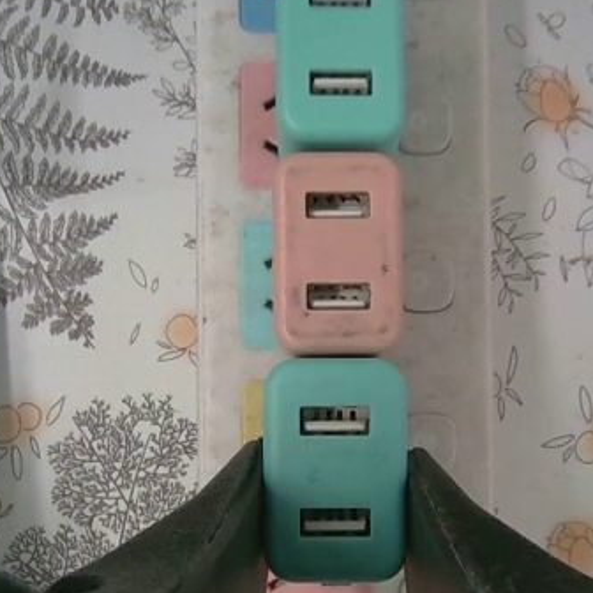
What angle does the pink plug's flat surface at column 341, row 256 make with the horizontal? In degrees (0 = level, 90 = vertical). 2°
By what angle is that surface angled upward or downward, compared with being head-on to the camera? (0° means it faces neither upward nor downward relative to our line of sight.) up by 11°
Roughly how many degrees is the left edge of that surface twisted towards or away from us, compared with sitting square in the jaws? towards by 1°
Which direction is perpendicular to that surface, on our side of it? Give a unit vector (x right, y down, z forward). x=-0.05, y=-0.14, z=-0.99
